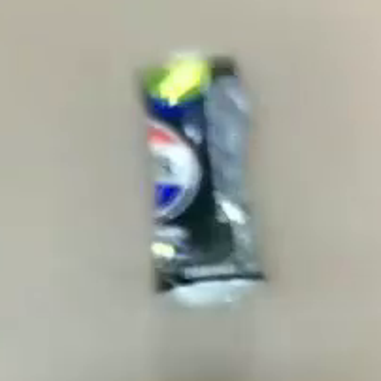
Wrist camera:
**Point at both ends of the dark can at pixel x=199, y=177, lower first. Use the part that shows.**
x=209, y=303 and x=185, y=52

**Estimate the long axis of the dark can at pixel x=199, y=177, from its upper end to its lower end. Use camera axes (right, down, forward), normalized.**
[0.08, 0.97, -0.22]

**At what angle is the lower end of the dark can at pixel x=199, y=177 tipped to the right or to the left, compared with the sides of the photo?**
to the right by 5°

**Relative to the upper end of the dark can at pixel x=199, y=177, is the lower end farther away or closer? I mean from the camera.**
closer

